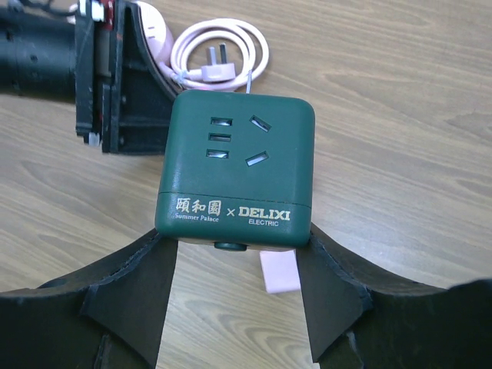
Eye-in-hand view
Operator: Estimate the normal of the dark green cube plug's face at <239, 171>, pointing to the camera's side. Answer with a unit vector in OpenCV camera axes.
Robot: (0.01, -0.23, -0.97)
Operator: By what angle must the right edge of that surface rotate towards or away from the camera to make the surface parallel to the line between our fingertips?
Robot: turn it towards the camera by 2°
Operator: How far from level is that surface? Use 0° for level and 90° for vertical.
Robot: 8°
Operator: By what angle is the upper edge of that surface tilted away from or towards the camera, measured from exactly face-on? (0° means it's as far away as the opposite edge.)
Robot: away by 16°
